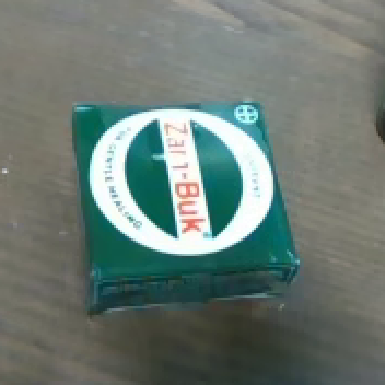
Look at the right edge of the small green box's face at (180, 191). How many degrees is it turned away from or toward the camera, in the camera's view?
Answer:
7° away from the camera
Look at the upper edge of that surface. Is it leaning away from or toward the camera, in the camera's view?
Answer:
Away from the camera
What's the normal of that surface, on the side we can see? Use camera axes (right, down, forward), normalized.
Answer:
[0.11, -0.55, -0.82]
